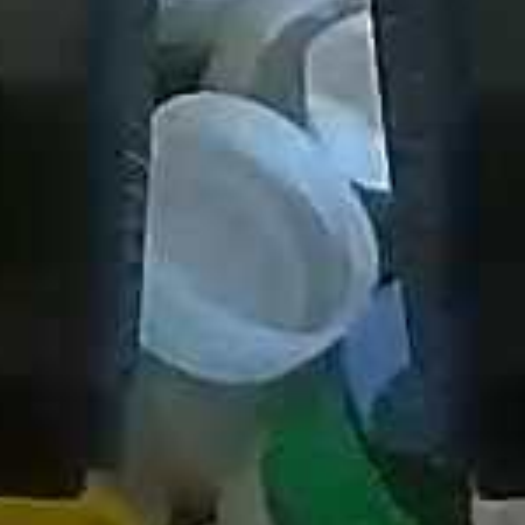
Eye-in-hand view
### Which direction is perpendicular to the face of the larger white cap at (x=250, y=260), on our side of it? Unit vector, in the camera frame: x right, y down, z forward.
[-0.20, 0.27, -0.94]

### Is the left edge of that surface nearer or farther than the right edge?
Farther.

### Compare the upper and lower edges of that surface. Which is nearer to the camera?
The upper edge.

